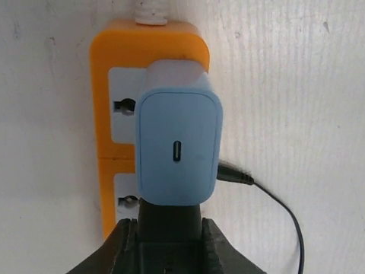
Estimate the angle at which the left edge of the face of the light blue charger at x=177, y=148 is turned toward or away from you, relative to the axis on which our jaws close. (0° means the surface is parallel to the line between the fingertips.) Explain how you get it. Normal (right, down, forward): [0.02, 0.30, -0.95]
Line between the fingertips: [1.00, 0.00, 0.01]
Result: 1° toward me.
